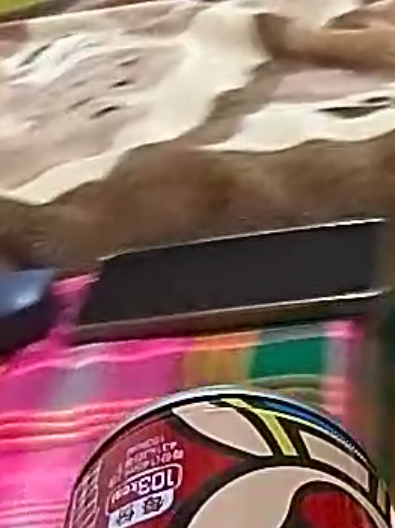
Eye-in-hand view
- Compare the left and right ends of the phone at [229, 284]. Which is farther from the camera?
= left
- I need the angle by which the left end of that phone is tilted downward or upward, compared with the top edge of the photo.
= down by 8 degrees
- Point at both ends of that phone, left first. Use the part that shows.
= [67, 310] and [391, 262]
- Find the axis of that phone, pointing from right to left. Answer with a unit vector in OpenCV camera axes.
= [-0.96, 0.15, 0.24]
